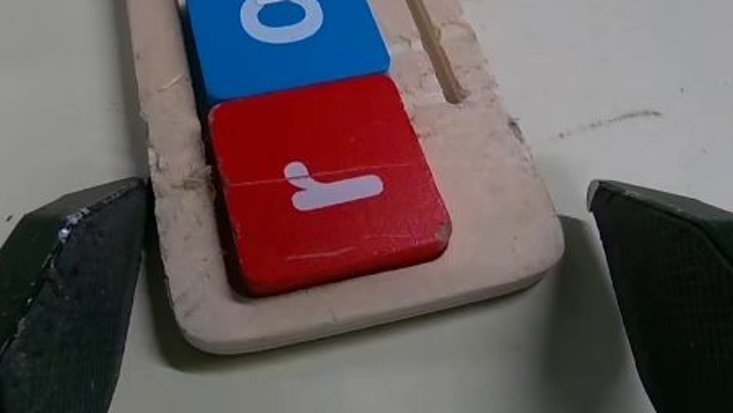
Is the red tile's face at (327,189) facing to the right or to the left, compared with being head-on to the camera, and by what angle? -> 5° right
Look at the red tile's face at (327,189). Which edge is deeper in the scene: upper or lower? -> Upper
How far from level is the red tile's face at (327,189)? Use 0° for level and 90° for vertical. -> 1°
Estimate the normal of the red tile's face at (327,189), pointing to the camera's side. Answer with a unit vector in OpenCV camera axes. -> [0.12, -0.41, -0.90]
